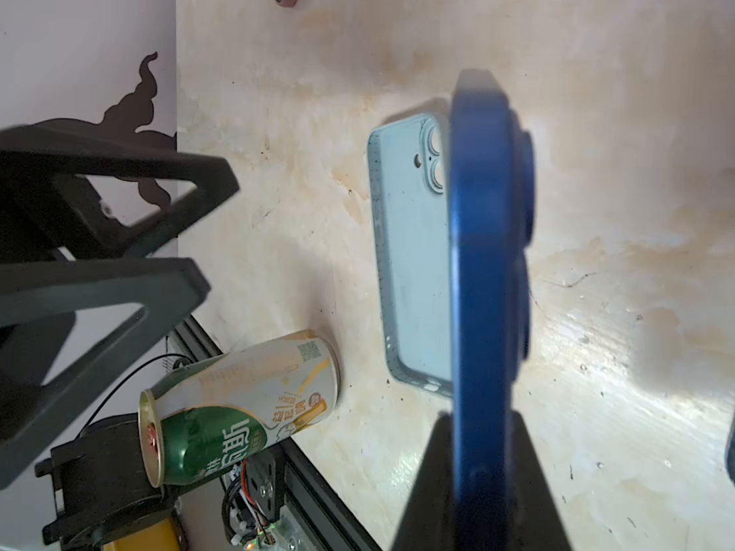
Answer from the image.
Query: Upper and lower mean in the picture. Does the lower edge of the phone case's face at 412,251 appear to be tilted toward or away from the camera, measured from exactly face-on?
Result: away
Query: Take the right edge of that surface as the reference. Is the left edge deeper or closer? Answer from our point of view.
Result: deeper
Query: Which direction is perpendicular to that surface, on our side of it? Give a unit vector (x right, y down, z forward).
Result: (-0.83, 0.17, -0.53)
